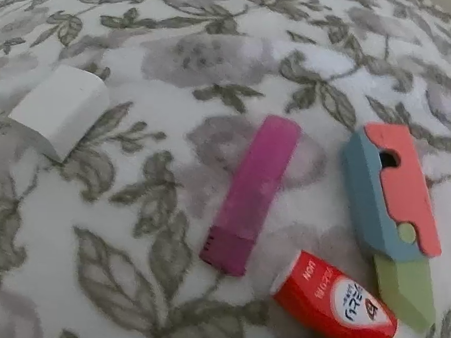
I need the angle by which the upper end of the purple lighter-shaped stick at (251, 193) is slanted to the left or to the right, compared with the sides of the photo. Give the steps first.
Ends: upper (283, 116); lower (220, 272)
Result: 22° to the right
